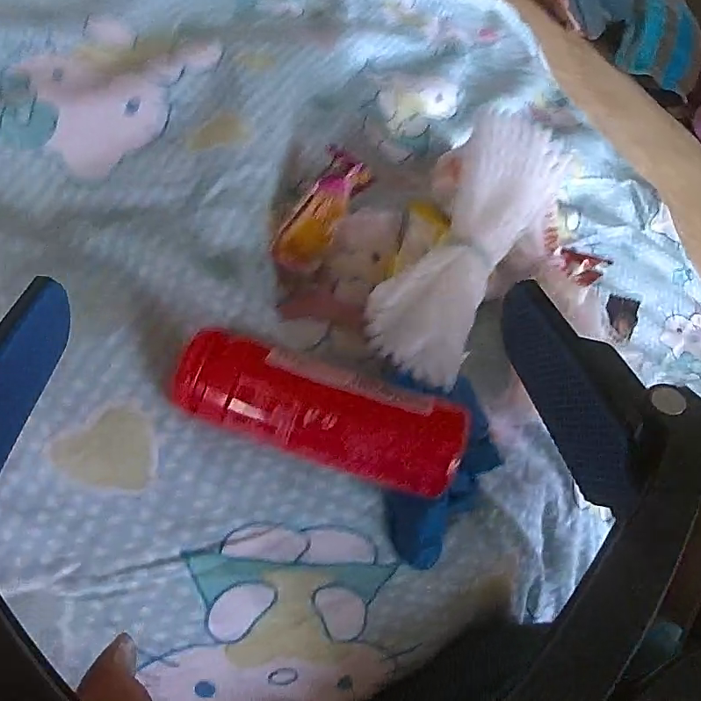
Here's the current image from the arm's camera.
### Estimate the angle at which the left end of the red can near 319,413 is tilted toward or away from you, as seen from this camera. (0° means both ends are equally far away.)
1 deg toward

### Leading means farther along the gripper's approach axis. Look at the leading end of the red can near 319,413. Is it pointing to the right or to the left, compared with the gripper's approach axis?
left

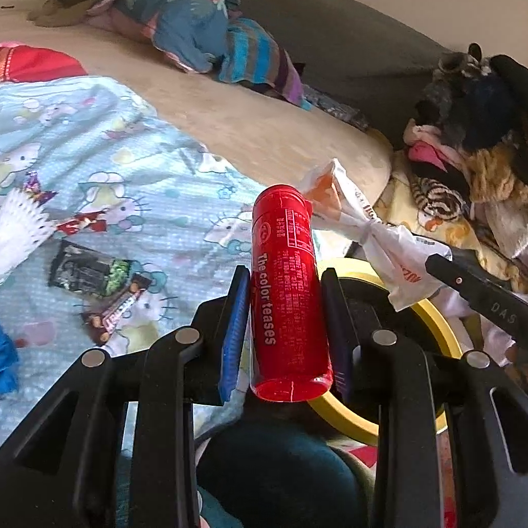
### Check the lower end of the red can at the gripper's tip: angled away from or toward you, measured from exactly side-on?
toward

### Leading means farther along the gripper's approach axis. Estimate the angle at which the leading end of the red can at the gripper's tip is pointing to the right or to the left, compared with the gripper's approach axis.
5 deg left

